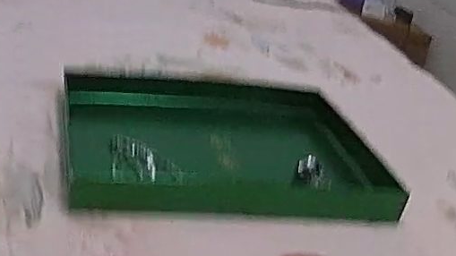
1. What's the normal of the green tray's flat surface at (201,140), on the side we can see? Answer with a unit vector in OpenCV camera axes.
[0.21, -0.87, -0.44]
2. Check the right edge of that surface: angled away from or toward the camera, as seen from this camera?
away
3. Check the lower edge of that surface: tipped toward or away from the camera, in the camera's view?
toward
